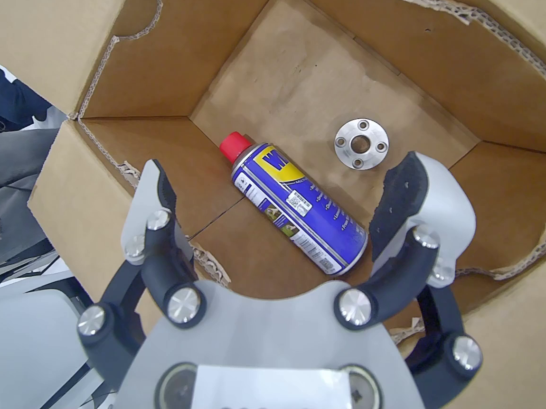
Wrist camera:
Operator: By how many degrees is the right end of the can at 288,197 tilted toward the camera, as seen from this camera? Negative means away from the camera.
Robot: 0
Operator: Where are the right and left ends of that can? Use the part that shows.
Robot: 356,263 and 226,138
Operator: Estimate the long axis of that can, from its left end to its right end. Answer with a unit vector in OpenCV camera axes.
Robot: (0.72, 0.69, -0.02)
